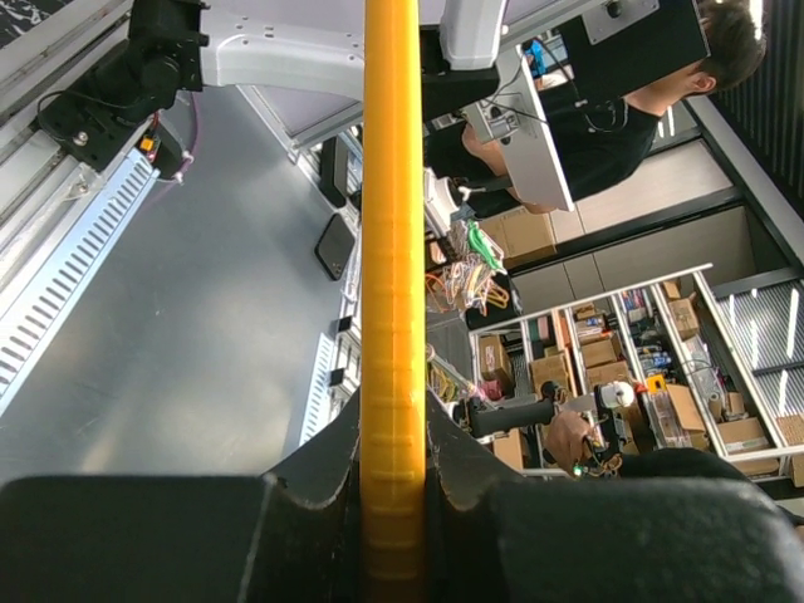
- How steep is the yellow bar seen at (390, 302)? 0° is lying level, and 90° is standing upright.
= 14 degrees.
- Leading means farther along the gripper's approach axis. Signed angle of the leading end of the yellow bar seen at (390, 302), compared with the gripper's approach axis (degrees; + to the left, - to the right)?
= 1
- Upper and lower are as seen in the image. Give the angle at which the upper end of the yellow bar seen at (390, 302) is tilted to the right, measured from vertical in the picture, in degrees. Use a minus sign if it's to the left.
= 0
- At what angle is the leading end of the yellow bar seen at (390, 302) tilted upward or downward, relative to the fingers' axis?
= 36 degrees up.
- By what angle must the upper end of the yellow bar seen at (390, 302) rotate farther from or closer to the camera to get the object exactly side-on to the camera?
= Turn it 7 degrees closer to the camera.
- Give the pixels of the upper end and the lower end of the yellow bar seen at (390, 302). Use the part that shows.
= (390, 0) and (390, 601)
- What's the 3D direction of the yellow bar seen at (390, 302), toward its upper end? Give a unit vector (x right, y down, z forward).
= [0.00, -1.00, 0.08]
